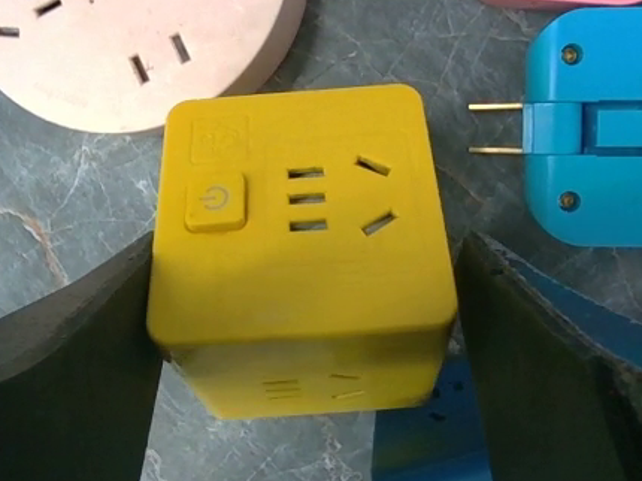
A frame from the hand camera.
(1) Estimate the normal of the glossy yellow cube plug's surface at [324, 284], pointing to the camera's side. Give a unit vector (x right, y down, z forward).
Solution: (-0.07, -0.35, -0.93)
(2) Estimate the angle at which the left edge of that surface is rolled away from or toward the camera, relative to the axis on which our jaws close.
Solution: Away by 4°
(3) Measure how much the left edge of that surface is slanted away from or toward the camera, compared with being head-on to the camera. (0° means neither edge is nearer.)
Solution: Away by 4°
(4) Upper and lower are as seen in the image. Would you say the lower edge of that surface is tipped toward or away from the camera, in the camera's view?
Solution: Toward
